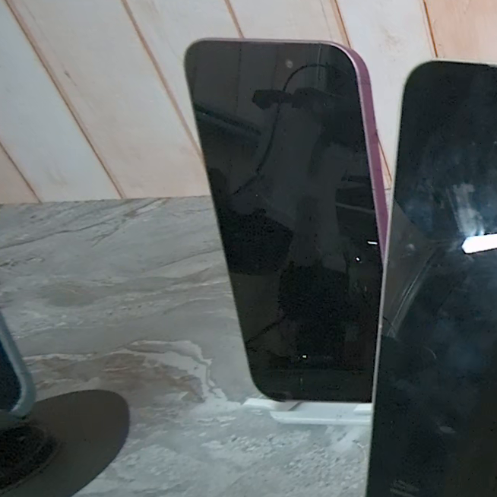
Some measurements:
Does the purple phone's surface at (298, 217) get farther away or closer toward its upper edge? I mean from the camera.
closer

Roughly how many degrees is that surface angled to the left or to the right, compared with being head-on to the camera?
37 degrees left

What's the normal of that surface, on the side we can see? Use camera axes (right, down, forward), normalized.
(-0.63, 0.21, -0.75)

